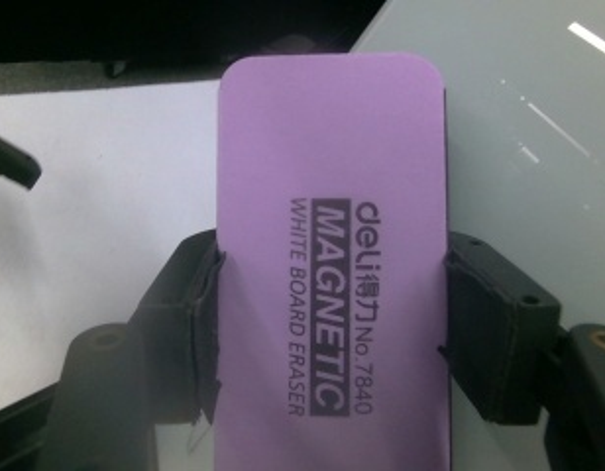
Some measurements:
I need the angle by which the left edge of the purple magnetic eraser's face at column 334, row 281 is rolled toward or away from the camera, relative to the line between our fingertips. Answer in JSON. {"direction": "away", "degrees": 6}
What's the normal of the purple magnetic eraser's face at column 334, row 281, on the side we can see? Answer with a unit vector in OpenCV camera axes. (-0.07, -0.02, -1.00)
